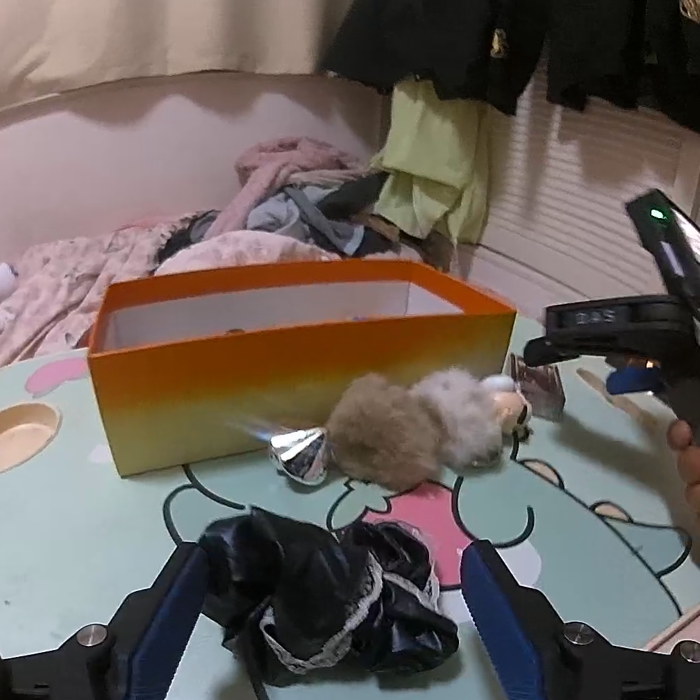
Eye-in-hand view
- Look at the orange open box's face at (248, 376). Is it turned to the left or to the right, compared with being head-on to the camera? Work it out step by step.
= Normal (right, down, forward): [0.41, 0.42, -0.81]
Result: To the right.
